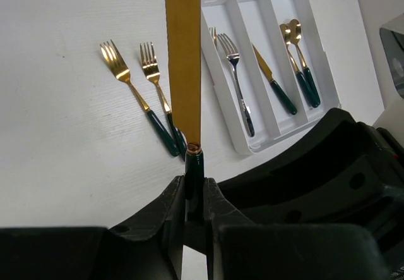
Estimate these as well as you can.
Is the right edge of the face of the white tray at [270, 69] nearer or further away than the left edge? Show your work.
Normal (right, down, forward): (0.44, -0.09, -0.90)
Result: Further away.
